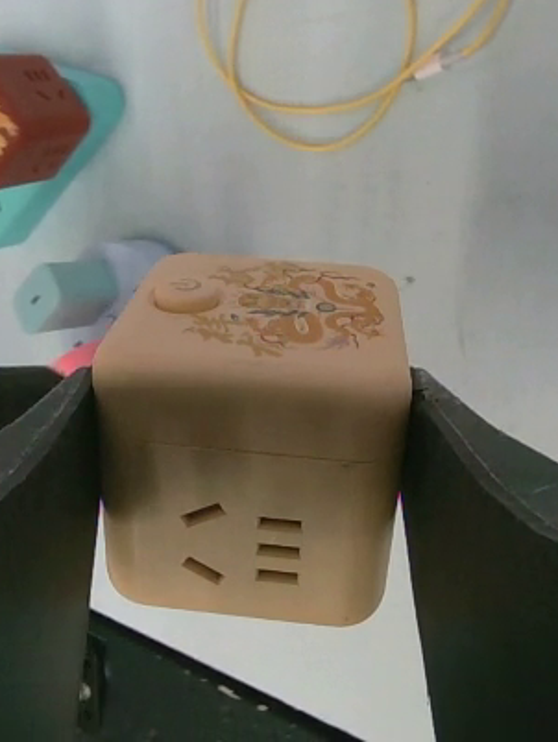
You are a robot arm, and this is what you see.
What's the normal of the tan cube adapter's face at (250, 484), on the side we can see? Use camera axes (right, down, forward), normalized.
(-0.10, 0.48, -0.87)

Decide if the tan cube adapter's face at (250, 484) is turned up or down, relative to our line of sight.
down

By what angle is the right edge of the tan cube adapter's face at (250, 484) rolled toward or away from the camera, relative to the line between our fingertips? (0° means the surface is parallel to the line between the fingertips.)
toward by 7°

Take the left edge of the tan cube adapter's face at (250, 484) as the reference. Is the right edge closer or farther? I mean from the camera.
closer

